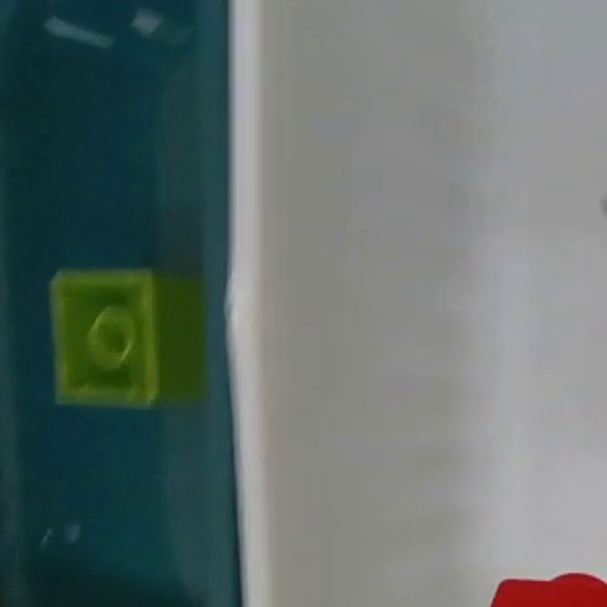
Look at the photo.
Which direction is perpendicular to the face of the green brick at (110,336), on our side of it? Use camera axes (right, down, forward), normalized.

[-0.58, 0.02, -0.81]

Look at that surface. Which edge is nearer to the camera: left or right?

right

